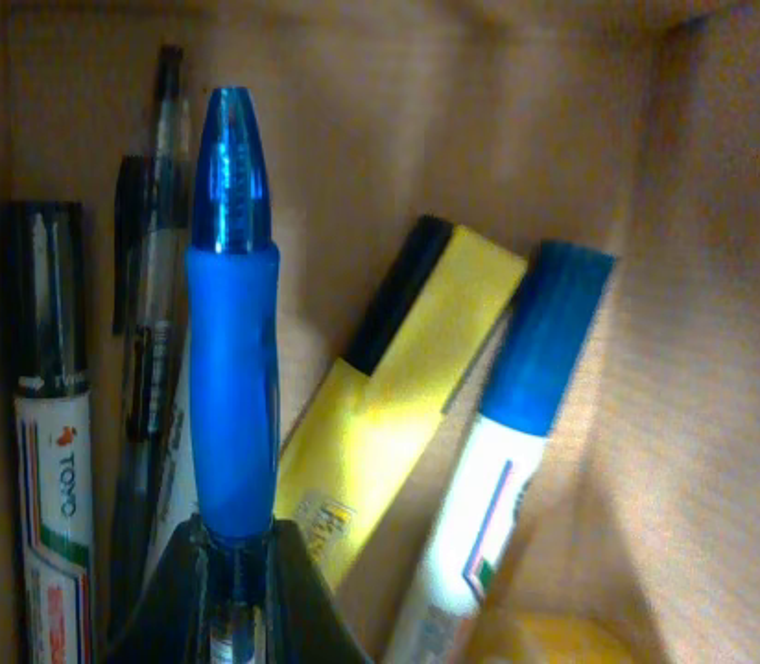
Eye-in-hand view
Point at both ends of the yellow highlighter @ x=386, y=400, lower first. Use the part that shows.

x=289, y=560 and x=484, y=237

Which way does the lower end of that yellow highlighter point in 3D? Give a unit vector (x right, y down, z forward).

(-0.49, 0.87, 0.07)

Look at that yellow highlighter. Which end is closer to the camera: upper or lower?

upper

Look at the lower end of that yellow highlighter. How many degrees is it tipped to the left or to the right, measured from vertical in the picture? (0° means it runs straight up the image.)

left by 31 degrees

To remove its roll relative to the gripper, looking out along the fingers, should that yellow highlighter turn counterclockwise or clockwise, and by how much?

turn it CCW by 28 degrees

